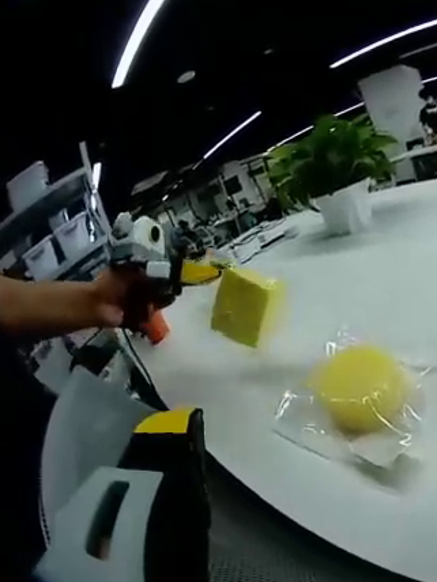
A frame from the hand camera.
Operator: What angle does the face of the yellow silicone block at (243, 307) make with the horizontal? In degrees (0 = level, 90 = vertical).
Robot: 67°.
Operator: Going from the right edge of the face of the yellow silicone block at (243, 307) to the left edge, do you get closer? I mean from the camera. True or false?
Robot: False.
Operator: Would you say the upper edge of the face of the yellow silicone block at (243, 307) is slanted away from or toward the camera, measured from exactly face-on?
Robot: Toward.
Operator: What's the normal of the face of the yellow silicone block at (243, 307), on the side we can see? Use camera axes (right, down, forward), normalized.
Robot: [-0.62, 0.11, -0.78]
